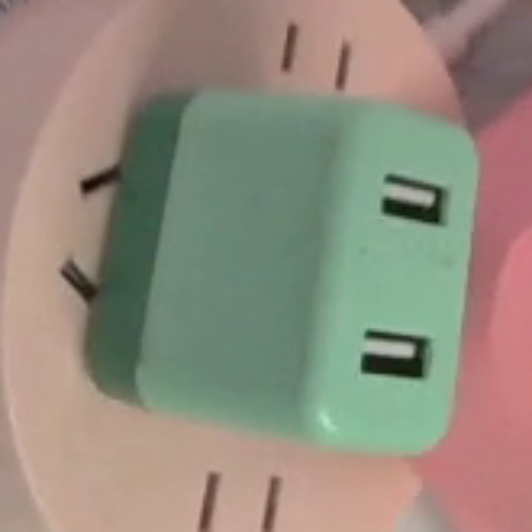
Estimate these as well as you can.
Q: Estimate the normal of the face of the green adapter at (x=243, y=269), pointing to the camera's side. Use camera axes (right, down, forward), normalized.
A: x=-0.70, y=-0.13, z=-0.71
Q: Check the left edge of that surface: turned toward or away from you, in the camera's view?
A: away
